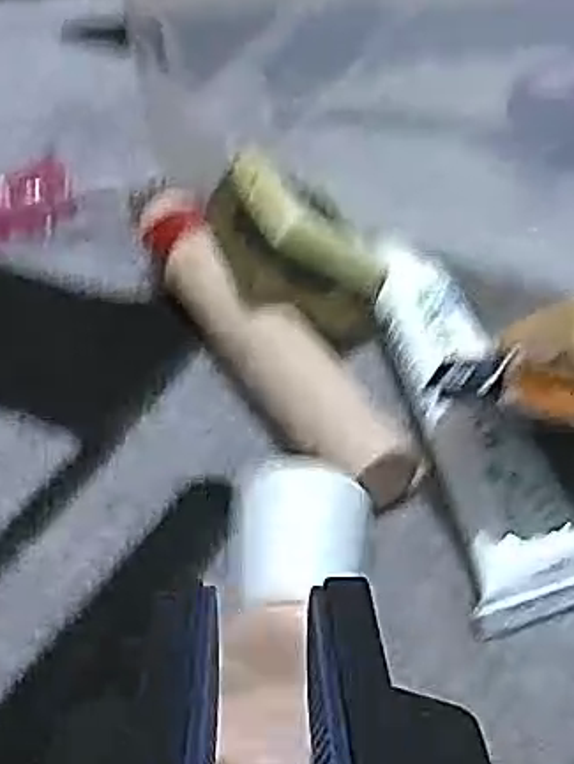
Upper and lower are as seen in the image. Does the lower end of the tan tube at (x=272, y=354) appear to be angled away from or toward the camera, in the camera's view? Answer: toward
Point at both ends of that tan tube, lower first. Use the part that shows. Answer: (x=405, y=497) and (x=139, y=212)
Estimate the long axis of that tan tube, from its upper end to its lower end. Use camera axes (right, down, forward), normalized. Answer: [0.54, 0.59, -0.60]
